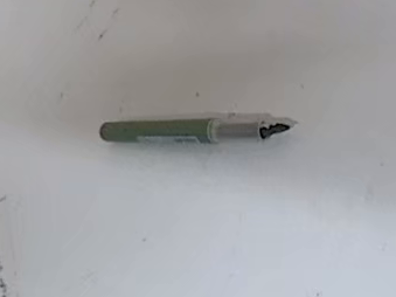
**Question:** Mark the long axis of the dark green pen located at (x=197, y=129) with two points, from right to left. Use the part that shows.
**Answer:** (x=295, y=125) and (x=98, y=133)

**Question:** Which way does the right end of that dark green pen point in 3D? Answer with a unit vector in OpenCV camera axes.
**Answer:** x=0.77, y=-0.02, z=-0.64

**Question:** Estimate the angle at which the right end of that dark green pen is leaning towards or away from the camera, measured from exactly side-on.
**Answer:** Towards by 40°.

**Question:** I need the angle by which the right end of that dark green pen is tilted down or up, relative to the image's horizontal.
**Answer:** Up by 2°.

